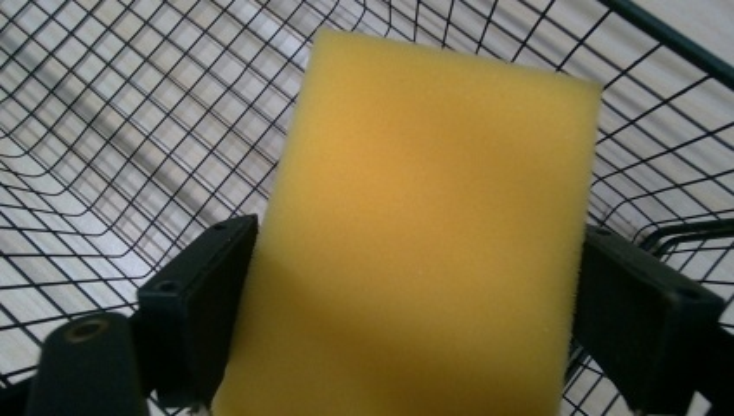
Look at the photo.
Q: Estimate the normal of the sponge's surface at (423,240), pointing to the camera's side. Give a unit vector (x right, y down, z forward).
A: [-0.04, -0.10, -0.99]
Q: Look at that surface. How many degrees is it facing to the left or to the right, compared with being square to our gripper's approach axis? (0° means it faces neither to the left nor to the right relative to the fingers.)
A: Left by 3°.
